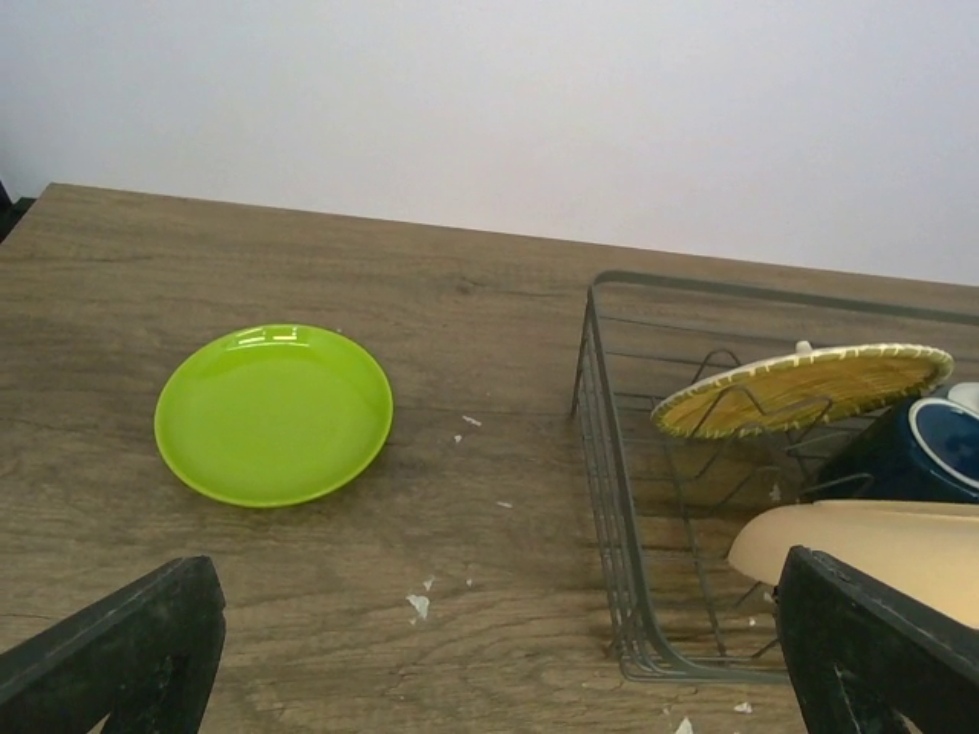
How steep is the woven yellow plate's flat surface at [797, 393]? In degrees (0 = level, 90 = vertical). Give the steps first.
Normal (right, down, forward): x=0.08, y=0.93, z=-0.36
Up: x=0.16, y=-0.66, z=-0.74
Result: 71°
